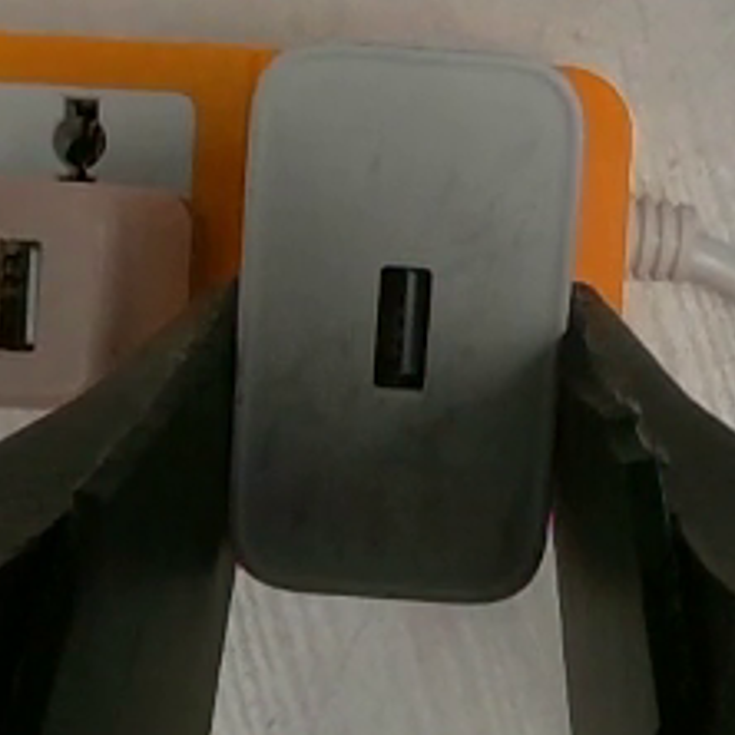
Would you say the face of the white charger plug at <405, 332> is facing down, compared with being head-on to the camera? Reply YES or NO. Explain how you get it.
Normal (right, down, forward): x=-0.04, y=0.19, z=-0.98
Result: YES
